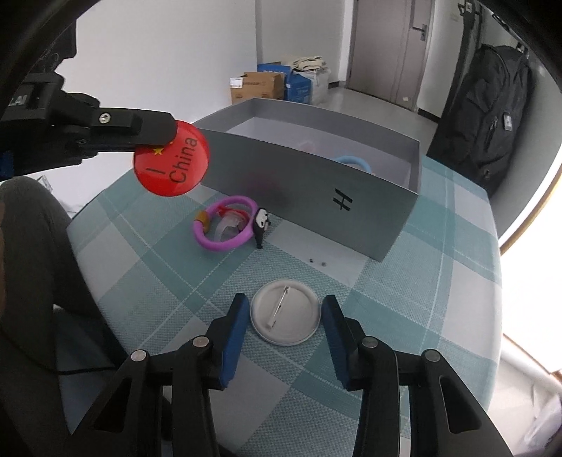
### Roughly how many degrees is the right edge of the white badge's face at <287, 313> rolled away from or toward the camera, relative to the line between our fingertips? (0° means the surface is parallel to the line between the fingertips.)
Away from the camera by 2°.

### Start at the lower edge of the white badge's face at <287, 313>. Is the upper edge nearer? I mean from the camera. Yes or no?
No.

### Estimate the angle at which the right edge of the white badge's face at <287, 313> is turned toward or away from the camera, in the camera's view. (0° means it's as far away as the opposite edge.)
Away from the camera by 2°.

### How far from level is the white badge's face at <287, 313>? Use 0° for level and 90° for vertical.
4°.

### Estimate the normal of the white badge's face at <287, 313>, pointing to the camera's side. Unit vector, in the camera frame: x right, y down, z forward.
[0.01, -0.61, -0.79]

